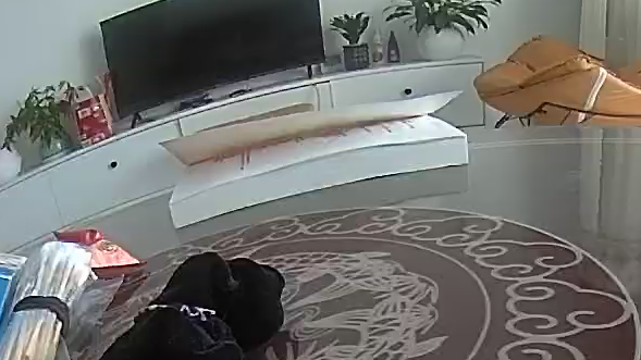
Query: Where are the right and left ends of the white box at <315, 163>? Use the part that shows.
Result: <467, 139> and <168, 204>
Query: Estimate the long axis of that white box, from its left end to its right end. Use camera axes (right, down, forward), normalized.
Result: [0.98, -0.19, 0.05]
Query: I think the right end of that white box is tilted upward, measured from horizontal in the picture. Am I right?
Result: yes
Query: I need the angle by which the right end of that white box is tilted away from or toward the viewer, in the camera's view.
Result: 3 deg away
